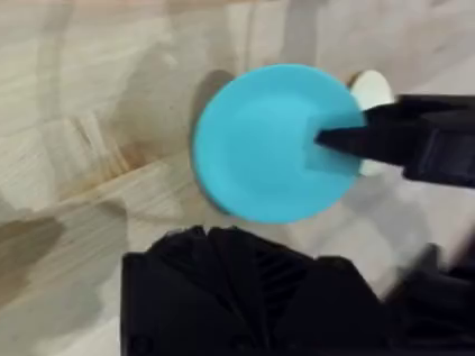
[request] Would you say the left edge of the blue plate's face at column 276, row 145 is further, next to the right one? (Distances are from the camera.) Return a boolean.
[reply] false
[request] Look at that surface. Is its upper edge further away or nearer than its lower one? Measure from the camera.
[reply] nearer
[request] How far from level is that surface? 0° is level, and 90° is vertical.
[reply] 38 degrees
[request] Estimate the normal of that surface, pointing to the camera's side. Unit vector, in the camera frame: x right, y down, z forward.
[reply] x=0.26, y=0.27, z=-0.93
